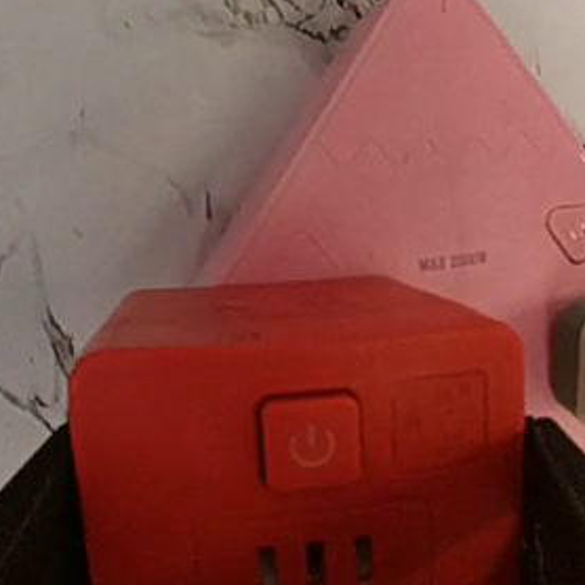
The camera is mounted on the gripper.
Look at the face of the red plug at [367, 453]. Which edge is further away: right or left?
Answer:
right
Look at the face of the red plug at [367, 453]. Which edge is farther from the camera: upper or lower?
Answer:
lower
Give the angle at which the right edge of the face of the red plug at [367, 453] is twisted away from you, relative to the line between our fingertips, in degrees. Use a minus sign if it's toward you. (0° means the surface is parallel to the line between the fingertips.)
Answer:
10
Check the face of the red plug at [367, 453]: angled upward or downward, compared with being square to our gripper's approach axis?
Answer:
up
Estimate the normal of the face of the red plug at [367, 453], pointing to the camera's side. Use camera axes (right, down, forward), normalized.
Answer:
x=0.14, y=0.13, z=-0.98
